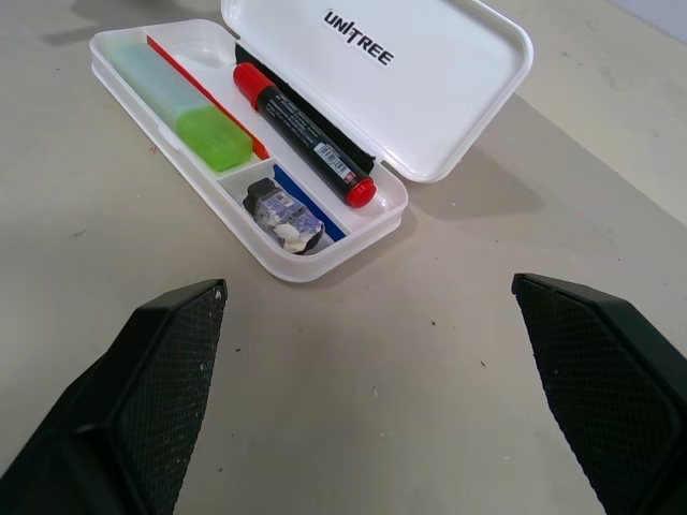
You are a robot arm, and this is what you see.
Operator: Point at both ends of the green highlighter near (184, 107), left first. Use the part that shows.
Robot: (114, 40) and (243, 164)
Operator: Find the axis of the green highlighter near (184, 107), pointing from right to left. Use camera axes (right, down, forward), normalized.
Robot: [-0.69, -0.66, 0.30]
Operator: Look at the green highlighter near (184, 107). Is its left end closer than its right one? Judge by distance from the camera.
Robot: No.
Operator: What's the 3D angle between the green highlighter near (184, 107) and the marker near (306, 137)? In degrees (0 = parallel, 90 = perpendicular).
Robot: 6°.
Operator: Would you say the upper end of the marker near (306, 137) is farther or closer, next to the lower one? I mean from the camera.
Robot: Farther.
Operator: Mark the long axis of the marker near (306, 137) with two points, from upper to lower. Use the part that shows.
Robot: (237, 65) and (368, 202)
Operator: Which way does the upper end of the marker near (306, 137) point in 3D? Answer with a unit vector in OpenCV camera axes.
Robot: [-0.61, -0.71, 0.34]
